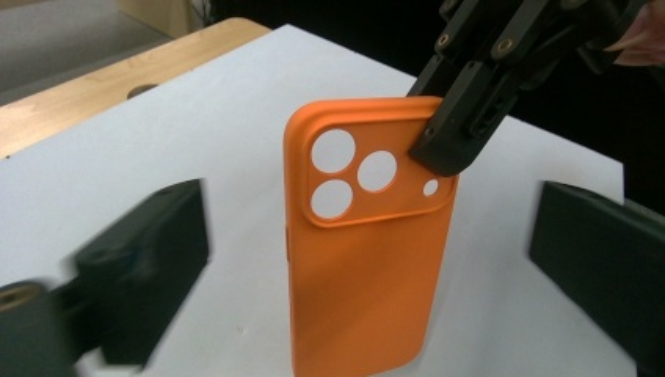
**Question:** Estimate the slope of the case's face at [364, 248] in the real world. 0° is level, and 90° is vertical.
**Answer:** 68 degrees

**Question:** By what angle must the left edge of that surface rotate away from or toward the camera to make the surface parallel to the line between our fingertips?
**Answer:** turn it 17 degrees away from the camera

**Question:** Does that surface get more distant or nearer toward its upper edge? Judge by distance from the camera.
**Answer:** nearer

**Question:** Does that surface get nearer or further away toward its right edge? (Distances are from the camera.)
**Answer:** further away

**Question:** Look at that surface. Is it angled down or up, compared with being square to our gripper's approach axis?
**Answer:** down

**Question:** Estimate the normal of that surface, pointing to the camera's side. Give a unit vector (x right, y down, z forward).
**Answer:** [0.29, 0.44, -0.85]

